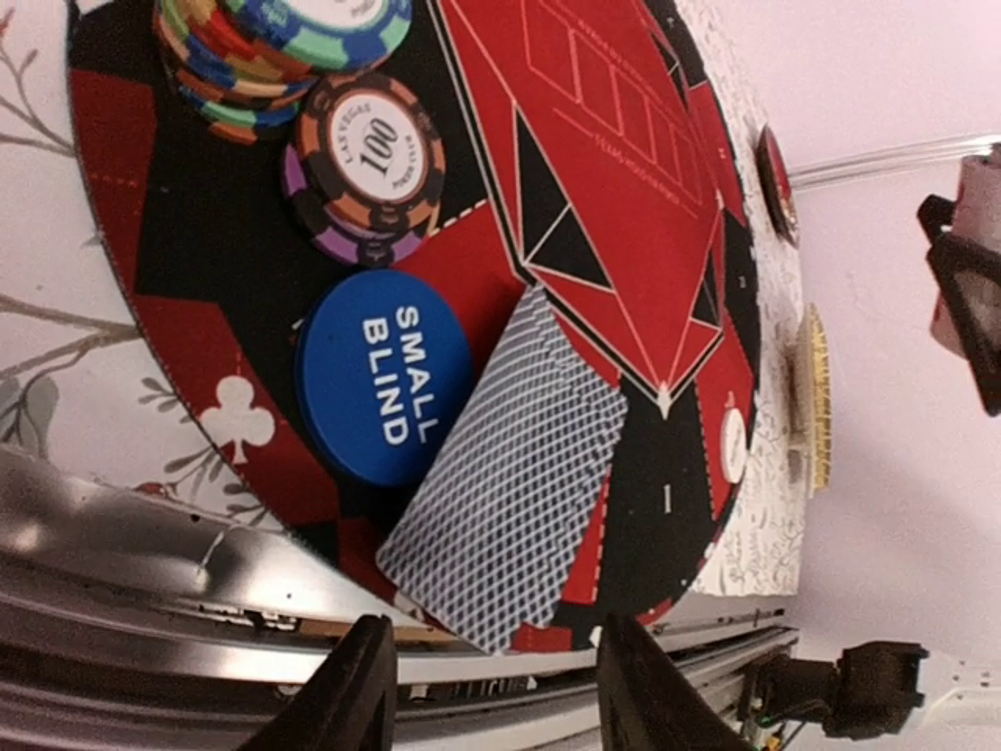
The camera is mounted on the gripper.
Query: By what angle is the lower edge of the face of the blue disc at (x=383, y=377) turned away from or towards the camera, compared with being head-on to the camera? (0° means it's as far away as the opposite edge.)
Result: 6 deg towards the camera.
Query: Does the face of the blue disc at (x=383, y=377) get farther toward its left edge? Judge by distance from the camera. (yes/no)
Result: No.
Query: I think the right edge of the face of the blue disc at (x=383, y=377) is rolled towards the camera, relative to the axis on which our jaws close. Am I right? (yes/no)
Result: No.
